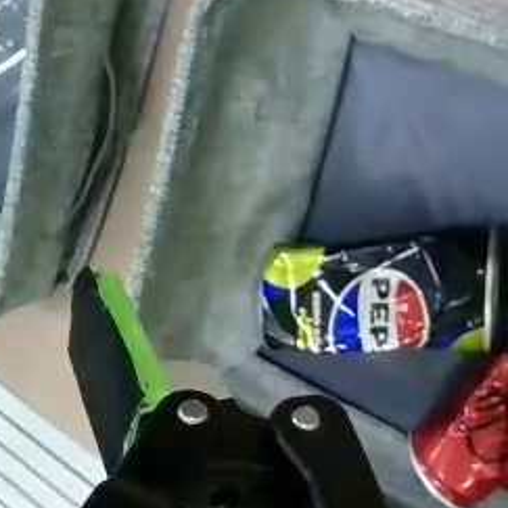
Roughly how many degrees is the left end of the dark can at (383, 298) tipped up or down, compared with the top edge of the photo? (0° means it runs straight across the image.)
4° down.
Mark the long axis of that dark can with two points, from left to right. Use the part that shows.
(264, 304) and (500, 287)
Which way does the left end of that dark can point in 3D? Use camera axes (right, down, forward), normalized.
[-0.95, 0.05, 0.30]
